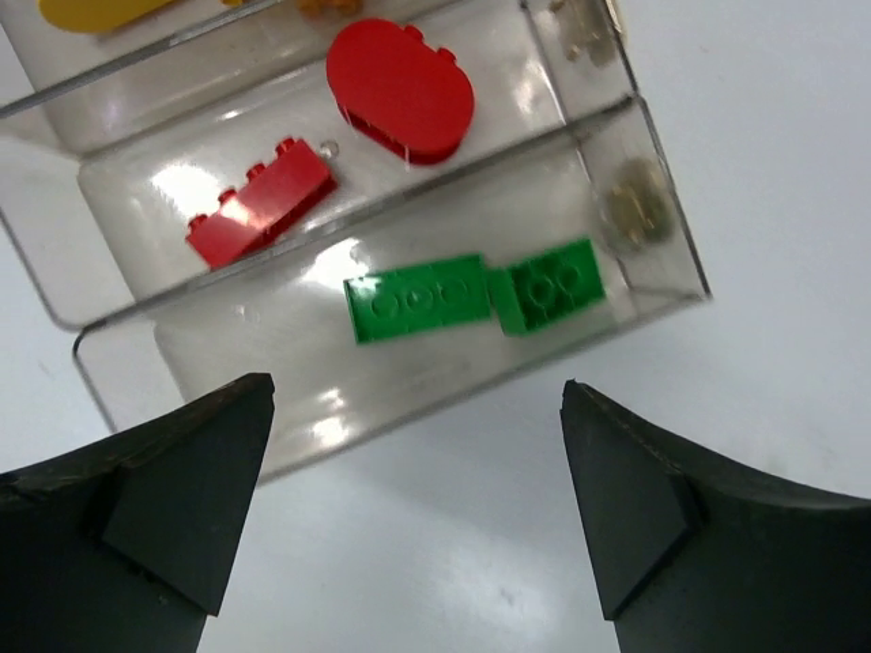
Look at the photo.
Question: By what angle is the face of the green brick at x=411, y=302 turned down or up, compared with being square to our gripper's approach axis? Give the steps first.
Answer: Normal (right, down, forward): [0.06, 0.17, -0.98]
Fingers: [0.01, -0.77, 0.64]
Result: 40 deg up

